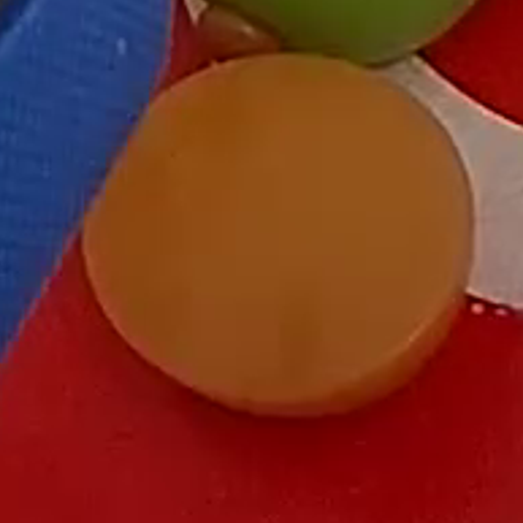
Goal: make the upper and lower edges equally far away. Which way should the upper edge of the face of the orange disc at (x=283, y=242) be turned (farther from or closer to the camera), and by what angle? Turn it 24° closer to the camera
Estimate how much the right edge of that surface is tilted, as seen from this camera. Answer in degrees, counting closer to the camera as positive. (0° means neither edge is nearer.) 15
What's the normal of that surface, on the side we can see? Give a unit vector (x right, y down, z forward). x=-0.24, y=-0.39, z=-0.89
